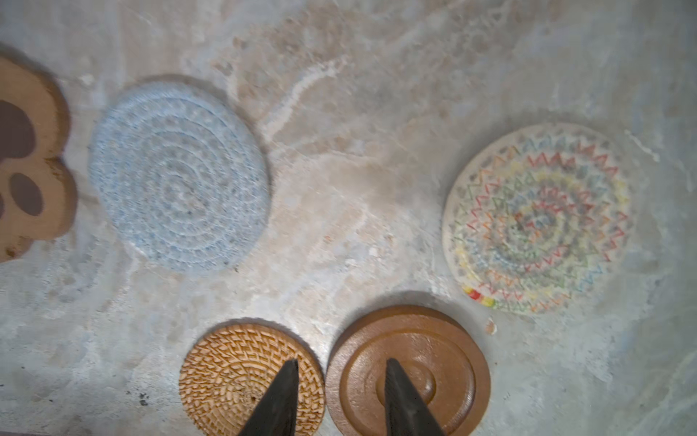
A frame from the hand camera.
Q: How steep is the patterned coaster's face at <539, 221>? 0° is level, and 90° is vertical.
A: 2°
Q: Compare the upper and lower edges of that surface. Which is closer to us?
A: Upper
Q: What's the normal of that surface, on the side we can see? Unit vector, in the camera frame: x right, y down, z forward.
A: x=-0.04, y=0.17, z=-0.98
